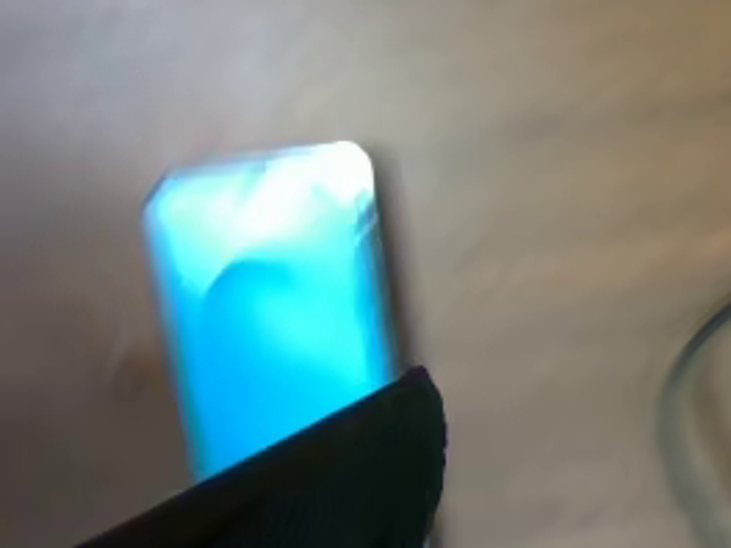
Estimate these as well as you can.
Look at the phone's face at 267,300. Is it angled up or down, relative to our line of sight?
down
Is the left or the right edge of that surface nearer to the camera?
right
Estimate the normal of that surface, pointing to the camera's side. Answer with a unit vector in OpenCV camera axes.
(-0.50, 0.25, -0.83)
